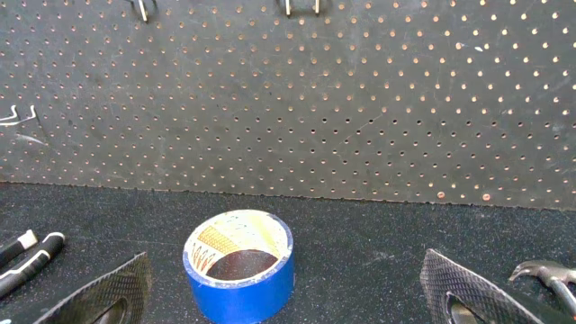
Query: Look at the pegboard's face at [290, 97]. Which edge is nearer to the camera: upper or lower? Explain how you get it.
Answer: Normal (right, down, forward): [-0.14, 0.42, -0.90]
Result: the upper edge
